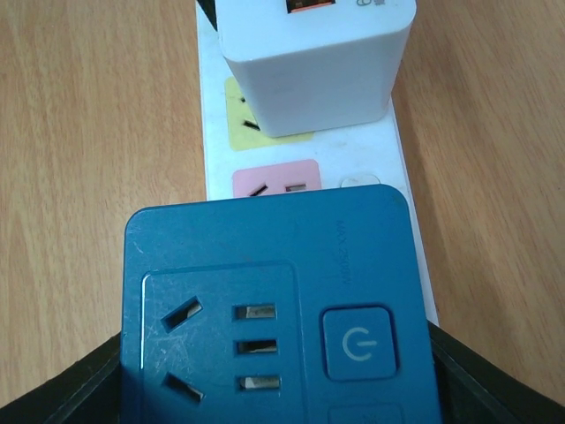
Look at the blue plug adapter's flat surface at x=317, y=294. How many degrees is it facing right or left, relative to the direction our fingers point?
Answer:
9° left
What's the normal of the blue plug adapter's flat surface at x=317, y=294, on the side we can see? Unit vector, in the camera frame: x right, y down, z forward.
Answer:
(-0.13, -0.22, -0.97)
